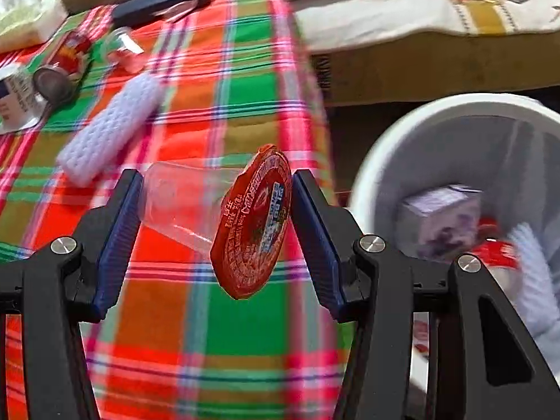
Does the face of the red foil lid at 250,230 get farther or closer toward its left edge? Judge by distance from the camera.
Closer.
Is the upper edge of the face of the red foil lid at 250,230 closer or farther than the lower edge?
Closer.
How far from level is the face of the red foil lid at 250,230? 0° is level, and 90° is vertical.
77°.
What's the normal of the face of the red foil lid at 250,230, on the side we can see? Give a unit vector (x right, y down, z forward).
[0.88, 0.20, -0.44]
